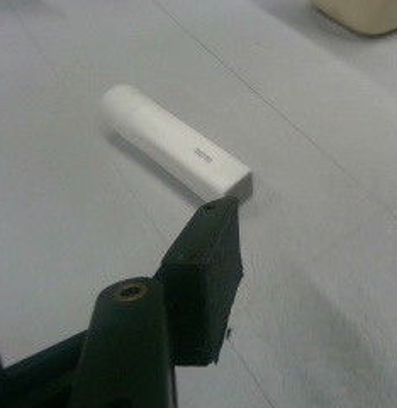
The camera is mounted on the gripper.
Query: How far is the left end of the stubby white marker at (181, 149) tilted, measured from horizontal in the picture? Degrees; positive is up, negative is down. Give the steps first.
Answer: Ends: left (104, 95); right (248, 196)
Result: 35
